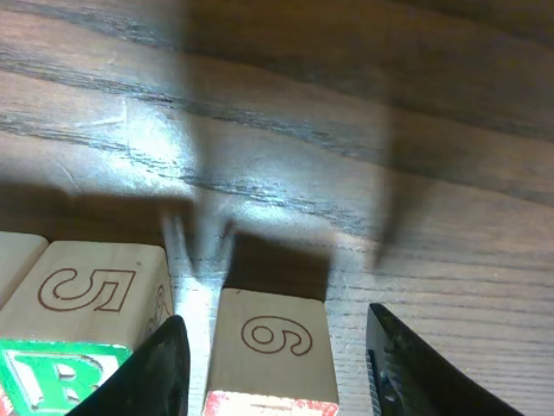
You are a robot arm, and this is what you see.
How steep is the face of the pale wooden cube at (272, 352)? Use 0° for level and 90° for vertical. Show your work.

Normal (right, down, forward): [0.16, -0.84, -0.52]
Up: [0.02, 0.56, -0.83]
Result: 88 degrees

